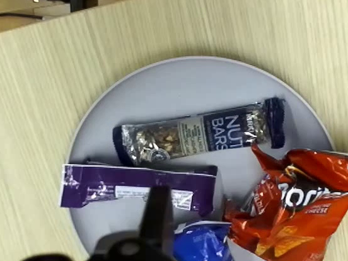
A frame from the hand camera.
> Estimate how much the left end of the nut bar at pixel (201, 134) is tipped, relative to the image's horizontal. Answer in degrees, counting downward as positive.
11
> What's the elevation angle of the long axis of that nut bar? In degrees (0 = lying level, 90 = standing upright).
1°.
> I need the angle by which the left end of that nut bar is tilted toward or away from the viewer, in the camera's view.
Away by 6°.
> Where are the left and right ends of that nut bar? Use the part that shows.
(115, 151) and (286, 118)
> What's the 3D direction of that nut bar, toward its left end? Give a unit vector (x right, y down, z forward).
(-0.97, 0.19, 0.16)
